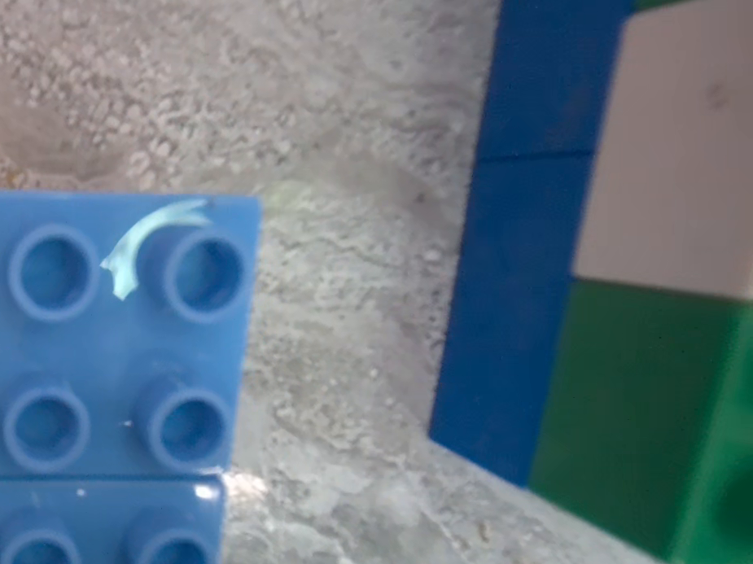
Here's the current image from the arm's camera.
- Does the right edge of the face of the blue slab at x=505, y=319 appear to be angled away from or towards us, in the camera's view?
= Towards.
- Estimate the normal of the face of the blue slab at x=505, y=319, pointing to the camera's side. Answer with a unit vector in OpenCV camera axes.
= (-0.82, 0.00, -0.57)
